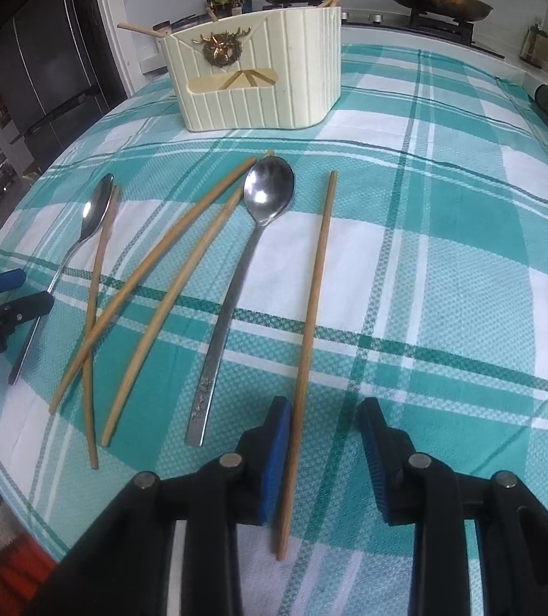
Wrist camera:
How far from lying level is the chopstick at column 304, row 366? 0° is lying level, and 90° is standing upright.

0°

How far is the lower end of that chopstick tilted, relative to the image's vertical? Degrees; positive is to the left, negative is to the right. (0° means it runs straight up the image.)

8

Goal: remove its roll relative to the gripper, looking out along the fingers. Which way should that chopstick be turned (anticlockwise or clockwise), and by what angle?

Turn it anticlockwise by 8°

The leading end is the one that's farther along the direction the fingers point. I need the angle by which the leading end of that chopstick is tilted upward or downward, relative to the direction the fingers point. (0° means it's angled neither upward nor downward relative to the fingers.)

Up by 51°

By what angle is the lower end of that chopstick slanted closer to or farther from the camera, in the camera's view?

Closer by 27°

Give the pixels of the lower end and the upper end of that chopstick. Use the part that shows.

column 280, row 560 and column 333, row 170

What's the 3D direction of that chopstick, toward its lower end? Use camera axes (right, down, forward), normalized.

[-0.18, 0.88, -0.45]

